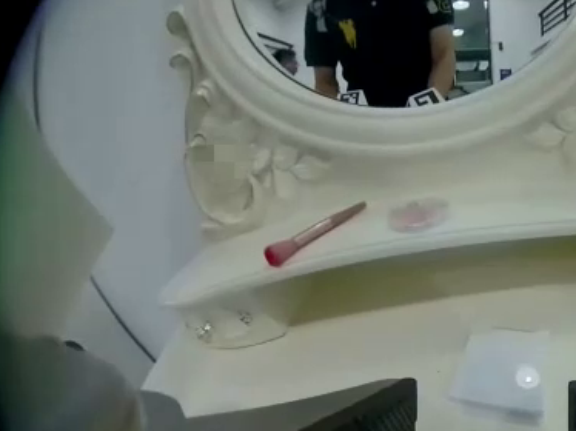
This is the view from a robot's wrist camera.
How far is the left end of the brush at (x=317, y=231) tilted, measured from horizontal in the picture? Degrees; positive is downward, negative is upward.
30
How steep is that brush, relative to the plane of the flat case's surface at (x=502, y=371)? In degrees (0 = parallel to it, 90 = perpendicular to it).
2°.
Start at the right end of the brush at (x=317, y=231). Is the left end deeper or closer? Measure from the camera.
Closer.
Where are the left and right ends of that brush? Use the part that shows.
(x=267, y=262) and (x=366, y=204)
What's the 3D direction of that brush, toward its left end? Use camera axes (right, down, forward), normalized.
[-0.81, 0.41, -0.41]
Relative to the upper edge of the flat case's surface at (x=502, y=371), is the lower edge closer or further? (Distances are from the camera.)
Closer.
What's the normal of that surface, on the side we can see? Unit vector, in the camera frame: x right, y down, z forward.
[-0.39, -0.90, -0.21]
